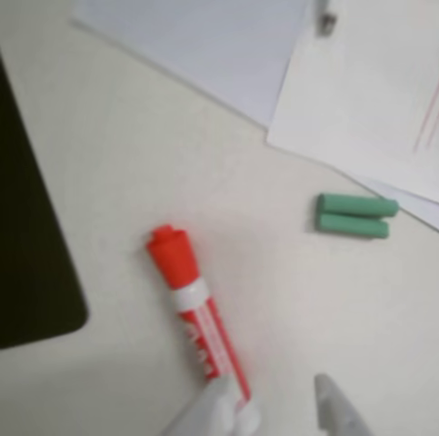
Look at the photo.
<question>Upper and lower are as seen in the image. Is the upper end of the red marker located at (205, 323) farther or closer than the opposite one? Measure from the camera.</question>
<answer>Closer</answer>
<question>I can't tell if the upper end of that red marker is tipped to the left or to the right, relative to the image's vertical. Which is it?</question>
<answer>To the left</answer>
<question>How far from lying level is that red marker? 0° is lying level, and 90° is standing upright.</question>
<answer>2 deg</answer>
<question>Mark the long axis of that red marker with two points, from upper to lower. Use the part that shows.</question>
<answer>(155, 229) and (260, 427)</answer>
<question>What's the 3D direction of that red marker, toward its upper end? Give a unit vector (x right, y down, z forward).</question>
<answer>(-0.39, -0.89, -0.23)</answer>
